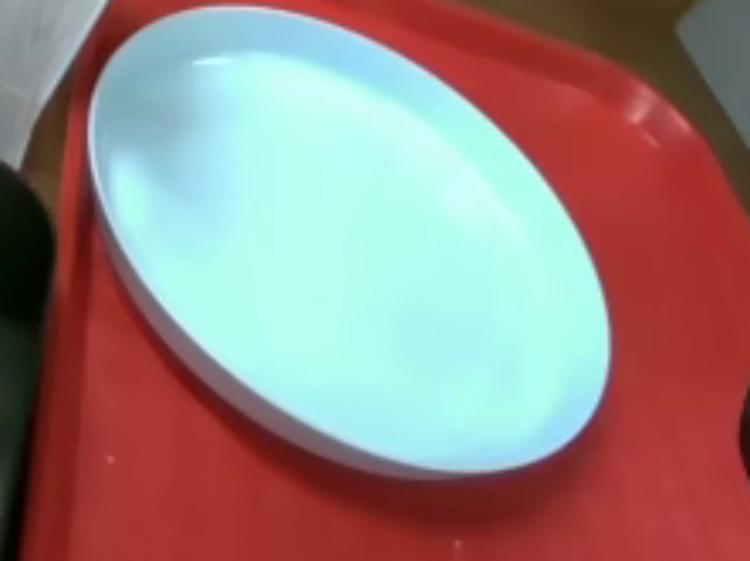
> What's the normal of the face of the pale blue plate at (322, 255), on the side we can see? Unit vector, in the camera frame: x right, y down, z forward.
[0.48, -0.60, -0.64]
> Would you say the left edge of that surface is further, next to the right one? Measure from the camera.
No.
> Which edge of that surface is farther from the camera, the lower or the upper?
Upper.
